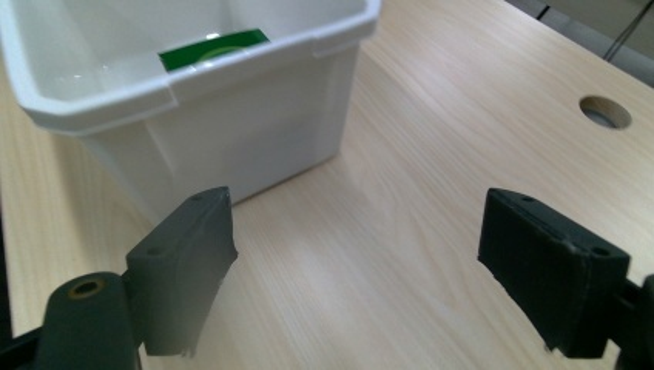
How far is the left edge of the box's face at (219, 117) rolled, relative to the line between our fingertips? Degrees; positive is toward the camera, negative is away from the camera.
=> 33
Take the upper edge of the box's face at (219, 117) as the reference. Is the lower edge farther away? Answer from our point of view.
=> Yes.
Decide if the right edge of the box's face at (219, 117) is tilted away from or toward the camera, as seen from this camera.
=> Away.
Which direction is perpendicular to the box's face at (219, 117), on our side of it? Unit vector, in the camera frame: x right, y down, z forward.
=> [0.54, 0.75, -0.38]
